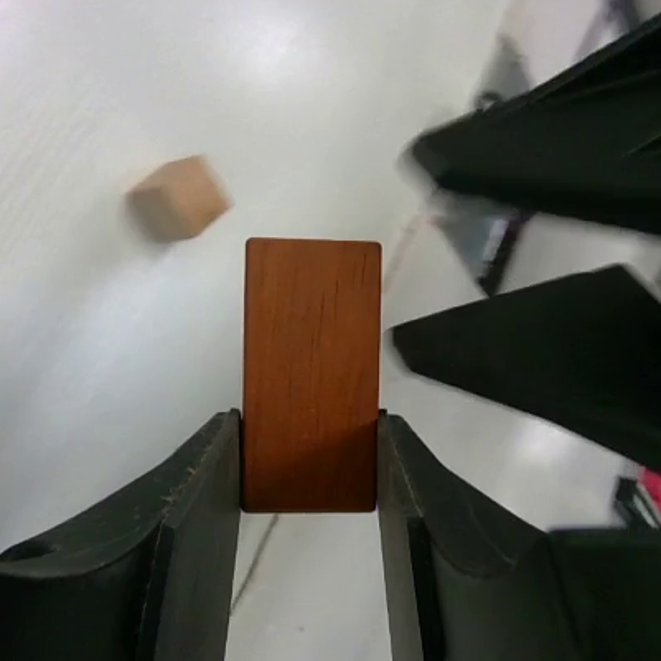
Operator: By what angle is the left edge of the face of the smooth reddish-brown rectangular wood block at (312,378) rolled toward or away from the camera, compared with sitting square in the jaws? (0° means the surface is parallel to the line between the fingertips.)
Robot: 5 degrees toward the camera
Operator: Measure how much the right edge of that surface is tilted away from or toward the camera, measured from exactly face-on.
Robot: 3 degrees away from the camera
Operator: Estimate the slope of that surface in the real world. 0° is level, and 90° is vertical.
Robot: 41 degrees
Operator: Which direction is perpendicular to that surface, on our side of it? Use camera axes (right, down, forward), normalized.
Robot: x=0.07, y=0.03, z=-1.00
